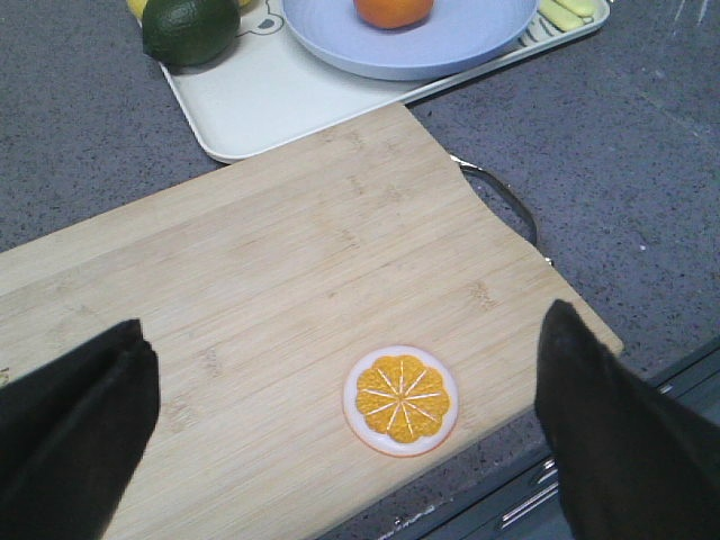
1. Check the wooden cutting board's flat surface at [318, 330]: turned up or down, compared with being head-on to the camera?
up
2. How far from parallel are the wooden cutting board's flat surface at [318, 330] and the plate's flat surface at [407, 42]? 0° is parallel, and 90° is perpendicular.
0°
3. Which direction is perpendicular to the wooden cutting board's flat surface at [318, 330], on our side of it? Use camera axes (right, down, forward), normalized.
x=-0.05, y=-0.56, z=-0.83
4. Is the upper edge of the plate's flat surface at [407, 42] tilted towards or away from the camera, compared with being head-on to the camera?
away
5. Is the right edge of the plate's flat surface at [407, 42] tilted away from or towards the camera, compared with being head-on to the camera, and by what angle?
0°
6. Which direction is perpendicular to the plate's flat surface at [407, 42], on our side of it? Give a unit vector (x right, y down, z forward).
x=-0.05, y=-0.56, z=-0.83
